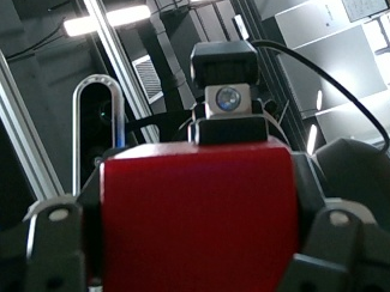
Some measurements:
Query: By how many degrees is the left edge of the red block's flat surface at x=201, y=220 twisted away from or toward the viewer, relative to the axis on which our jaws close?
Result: 1 degree toward.
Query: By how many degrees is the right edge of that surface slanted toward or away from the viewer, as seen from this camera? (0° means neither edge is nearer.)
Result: 4 degrees toward.
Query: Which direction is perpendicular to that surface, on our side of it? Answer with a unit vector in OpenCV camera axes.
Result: (-0.08, 0.05, -1.00)
